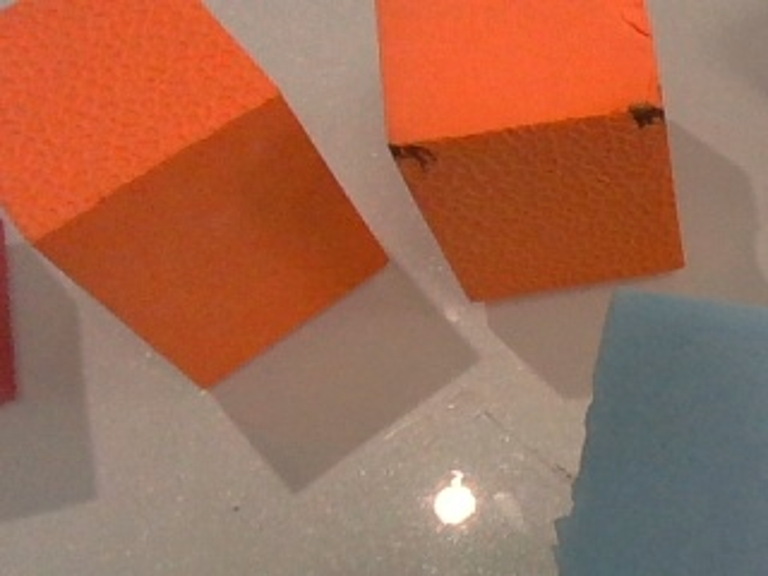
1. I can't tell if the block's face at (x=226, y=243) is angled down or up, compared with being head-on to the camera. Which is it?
Down.
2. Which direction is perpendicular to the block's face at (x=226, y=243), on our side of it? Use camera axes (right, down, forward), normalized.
x=0.52, y=0.62, z=-0.59
